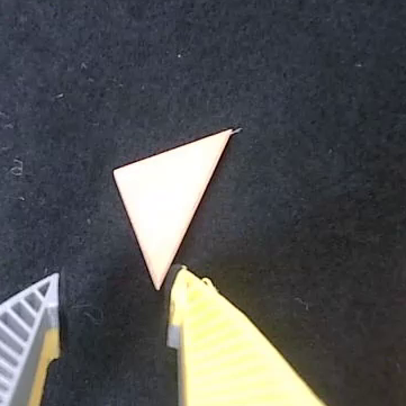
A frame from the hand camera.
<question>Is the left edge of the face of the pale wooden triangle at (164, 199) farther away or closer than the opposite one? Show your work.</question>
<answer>Normal (right, down, forward): (0.21, -0.06, -0.97)
Result: Closer</answer>
